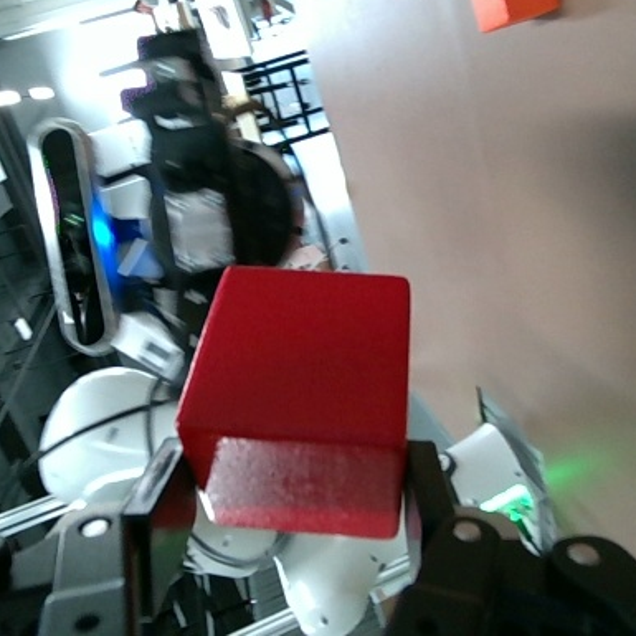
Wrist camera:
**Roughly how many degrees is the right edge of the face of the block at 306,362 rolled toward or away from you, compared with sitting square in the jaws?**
Away by 1°

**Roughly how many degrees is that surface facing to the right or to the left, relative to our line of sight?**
Left by 2°

